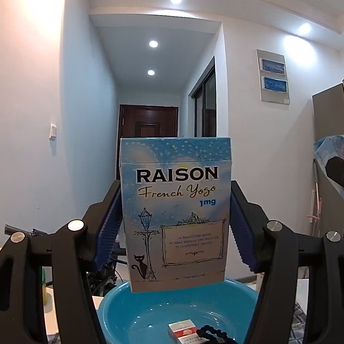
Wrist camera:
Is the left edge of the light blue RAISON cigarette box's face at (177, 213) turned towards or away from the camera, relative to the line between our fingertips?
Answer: towards
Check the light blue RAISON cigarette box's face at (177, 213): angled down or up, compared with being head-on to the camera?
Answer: down
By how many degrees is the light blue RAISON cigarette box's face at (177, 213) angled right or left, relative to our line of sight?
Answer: 12 deg right
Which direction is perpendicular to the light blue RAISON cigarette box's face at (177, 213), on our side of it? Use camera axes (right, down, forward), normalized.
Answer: (0.18, 0.07, -0.98)
